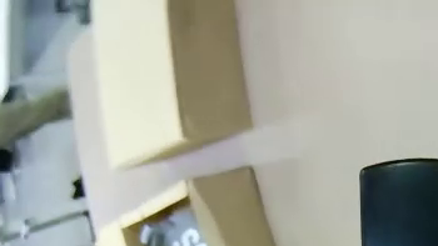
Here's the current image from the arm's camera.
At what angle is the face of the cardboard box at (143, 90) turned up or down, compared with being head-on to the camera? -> Down by 5°.
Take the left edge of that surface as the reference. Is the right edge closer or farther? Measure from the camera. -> Closer.
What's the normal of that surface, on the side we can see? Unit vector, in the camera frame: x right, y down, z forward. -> x=-0.78, y=0.07, z=-0.62
